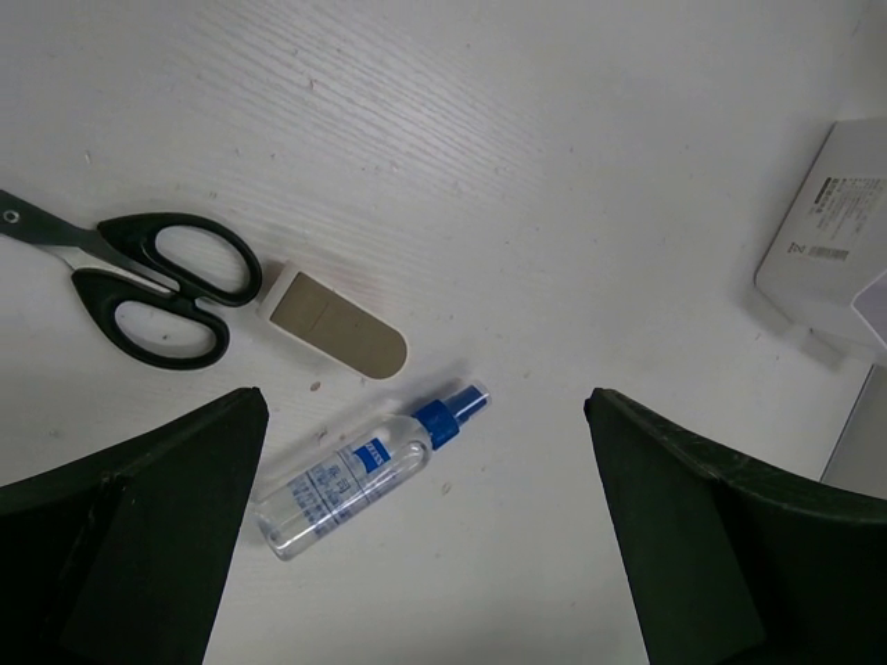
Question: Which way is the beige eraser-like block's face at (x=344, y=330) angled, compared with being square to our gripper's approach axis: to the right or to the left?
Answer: to the right

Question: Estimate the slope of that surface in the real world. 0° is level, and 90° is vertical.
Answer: 13 degrees

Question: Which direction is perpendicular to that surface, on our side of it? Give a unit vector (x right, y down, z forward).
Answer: [0.31, 0.15, -0.94]

